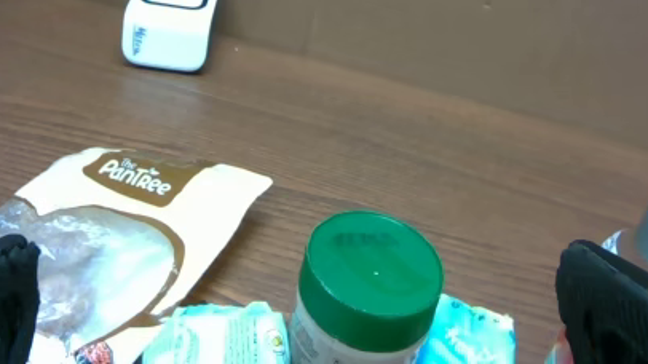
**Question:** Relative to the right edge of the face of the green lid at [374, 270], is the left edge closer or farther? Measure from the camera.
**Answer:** Closer

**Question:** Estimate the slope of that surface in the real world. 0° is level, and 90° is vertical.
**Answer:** 2°

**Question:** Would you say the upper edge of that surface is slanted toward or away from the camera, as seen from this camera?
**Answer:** Away

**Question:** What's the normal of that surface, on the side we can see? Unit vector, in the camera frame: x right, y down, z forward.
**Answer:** (0.17, -0.76, -0.62)

